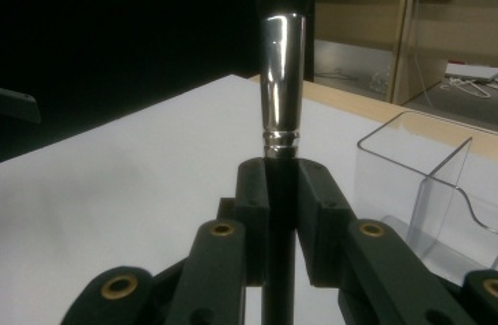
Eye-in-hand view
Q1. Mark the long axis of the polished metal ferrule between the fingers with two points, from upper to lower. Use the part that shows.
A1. (284, 14) and (279, 157)

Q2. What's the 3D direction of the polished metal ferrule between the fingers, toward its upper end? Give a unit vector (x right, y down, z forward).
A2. [0.02, -0.97, -0.22]

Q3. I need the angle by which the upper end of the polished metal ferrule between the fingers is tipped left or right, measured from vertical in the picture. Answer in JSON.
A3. {"direction": "right", "degrees": 2}

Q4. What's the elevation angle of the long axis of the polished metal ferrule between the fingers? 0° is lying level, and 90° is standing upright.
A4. 65 degrees

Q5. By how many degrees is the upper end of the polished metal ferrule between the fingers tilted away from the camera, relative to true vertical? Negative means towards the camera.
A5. 24

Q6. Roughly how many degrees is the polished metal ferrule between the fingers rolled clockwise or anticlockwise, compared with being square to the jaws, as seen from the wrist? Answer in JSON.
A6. {"direction": "clockwise", "degrees": 1}

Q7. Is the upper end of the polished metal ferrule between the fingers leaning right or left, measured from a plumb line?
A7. right

